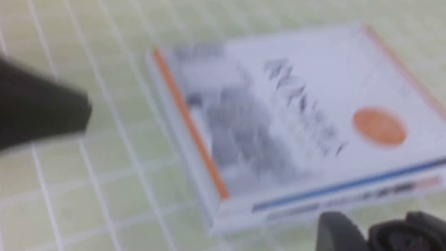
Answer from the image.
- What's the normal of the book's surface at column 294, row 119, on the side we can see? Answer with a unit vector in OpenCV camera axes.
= x=0.18, y=-0.69, z=-0.70
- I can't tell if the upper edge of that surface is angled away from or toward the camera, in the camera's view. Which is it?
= Away.
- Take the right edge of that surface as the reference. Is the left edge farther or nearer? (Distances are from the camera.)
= Nearer.
